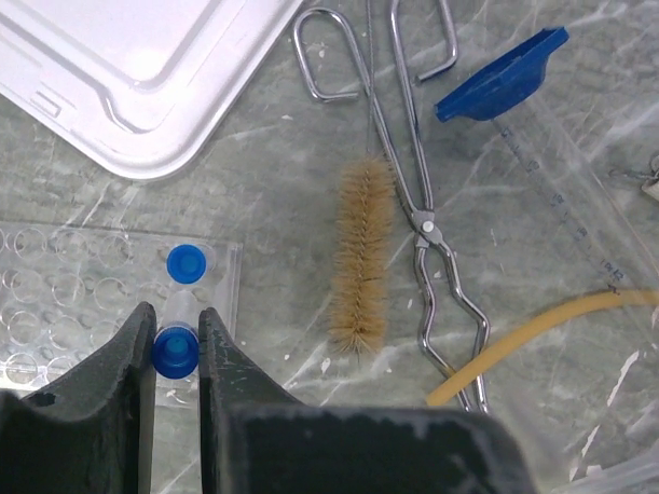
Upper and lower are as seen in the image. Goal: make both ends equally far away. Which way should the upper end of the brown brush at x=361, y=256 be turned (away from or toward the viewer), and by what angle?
turn it toward the viewer by 4°
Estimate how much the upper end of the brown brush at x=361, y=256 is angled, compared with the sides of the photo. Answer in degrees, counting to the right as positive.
4
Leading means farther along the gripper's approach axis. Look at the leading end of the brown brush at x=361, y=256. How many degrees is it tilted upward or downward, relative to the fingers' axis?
up by 37°
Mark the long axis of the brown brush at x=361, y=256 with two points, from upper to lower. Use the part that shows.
x=367, y=159 and x=355, y=352
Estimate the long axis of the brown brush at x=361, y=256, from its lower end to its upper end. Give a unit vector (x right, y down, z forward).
[0.06, -1.00, 0.08]
